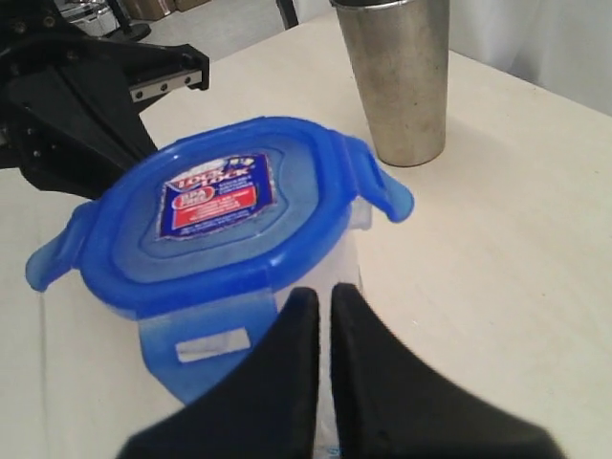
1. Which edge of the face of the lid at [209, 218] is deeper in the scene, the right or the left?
The left edge
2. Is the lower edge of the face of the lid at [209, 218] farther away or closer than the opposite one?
Closer
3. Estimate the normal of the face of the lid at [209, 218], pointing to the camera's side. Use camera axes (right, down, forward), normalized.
(-0.24, -0.72, -0.65)
